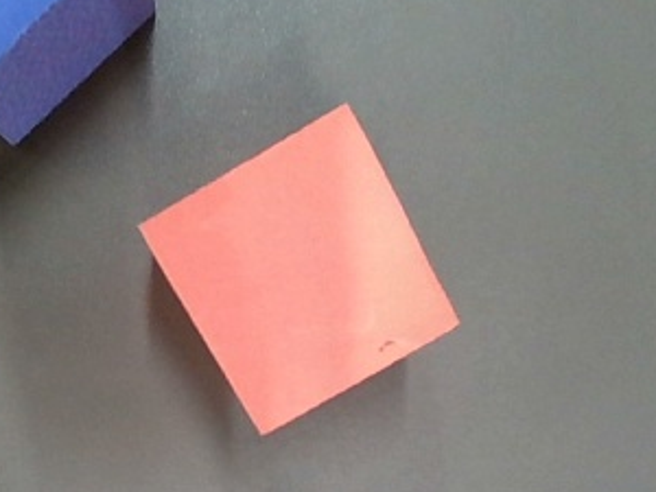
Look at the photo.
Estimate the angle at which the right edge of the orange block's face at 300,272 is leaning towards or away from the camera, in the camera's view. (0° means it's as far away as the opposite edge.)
6° away from the camera.
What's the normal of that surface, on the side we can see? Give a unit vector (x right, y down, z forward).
(0.14, -0.04, -0.99)
